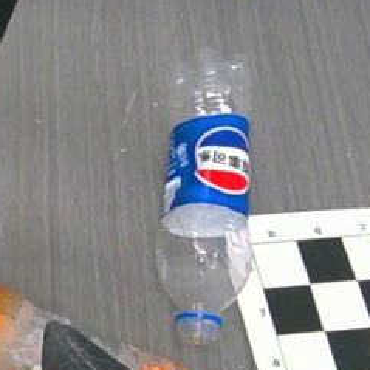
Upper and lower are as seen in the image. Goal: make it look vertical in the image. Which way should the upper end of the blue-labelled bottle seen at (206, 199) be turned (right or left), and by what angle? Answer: turn it 3° left
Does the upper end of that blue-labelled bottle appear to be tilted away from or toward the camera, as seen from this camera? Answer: away
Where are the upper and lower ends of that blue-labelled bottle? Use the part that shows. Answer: (213, 48) and (199, 345)
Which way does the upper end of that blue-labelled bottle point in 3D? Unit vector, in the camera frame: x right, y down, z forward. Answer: (0.04, -0.90, 0.43)
